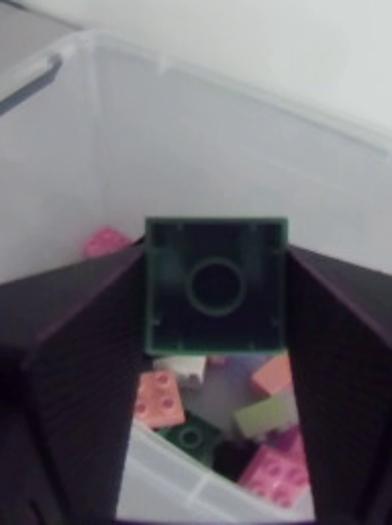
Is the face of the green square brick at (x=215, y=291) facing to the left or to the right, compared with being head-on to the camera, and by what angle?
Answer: 1° left.
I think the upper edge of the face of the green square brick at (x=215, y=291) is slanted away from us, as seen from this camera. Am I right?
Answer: No.
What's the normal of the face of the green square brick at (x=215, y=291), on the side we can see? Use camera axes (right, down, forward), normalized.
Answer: x=-0.06, y=0.14, z=-0.99
